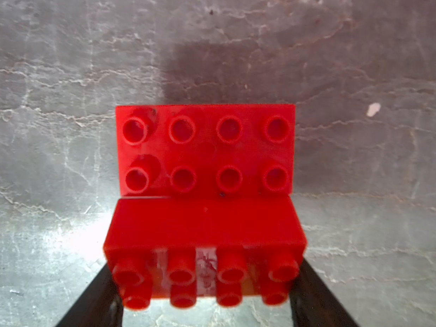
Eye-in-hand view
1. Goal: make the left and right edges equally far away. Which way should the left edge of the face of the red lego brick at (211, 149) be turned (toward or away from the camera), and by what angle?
Turn it 2 degrees away from the camera.
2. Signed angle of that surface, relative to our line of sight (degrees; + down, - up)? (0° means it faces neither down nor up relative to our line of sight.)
13
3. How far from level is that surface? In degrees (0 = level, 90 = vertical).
1 degree.
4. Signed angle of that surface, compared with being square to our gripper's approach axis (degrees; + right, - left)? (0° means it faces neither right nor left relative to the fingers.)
1
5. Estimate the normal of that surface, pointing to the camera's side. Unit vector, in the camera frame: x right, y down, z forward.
(0.05, 0.28, -0.96)
